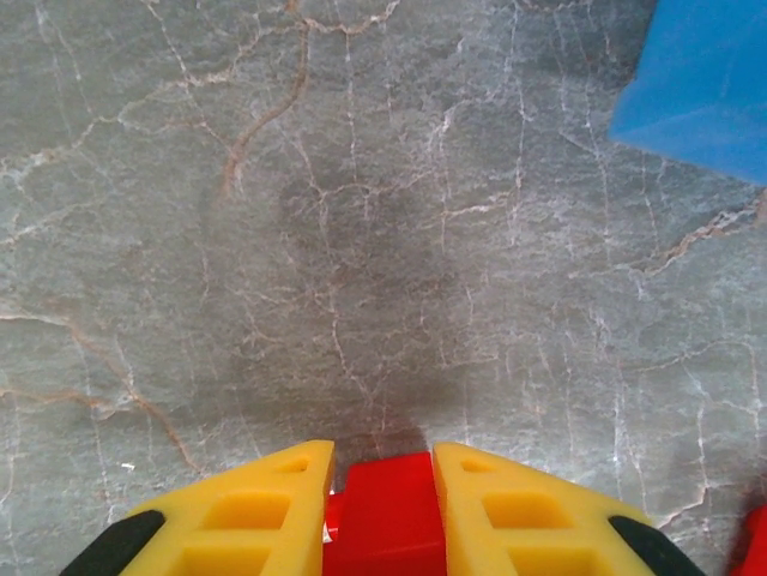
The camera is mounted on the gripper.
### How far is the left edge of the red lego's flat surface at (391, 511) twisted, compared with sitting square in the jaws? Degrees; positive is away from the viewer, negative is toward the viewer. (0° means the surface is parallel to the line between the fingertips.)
5

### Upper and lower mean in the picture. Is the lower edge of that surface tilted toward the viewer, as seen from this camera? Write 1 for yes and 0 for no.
1

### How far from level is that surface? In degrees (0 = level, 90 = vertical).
87°

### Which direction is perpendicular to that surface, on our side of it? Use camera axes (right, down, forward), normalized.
x=-0.11, y=-0.99, z=-0.10

